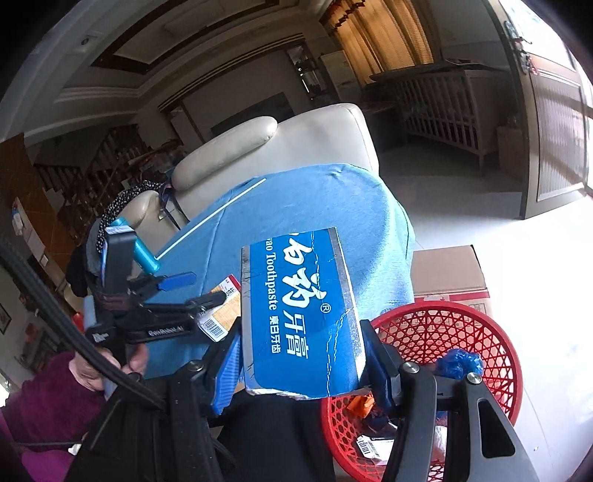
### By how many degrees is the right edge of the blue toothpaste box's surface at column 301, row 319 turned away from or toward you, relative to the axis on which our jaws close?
4 deg toward

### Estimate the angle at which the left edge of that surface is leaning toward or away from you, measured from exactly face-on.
4 deg away

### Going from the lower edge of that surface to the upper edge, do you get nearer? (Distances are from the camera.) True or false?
false

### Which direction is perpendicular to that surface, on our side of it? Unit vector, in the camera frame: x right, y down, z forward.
[-0.08, -0.64, -0.76]

